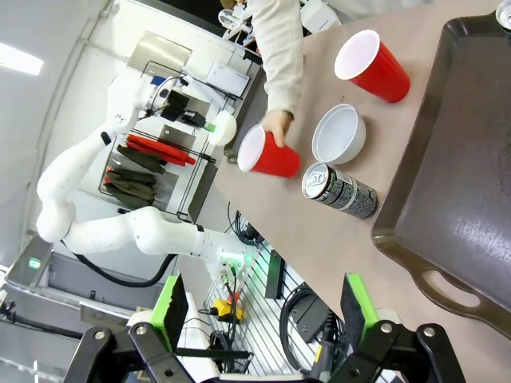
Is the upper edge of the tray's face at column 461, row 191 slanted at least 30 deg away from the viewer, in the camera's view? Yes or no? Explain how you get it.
Normal (right, down, forward): x=-0.84, y=-0.30, z=-0.44
Result: no

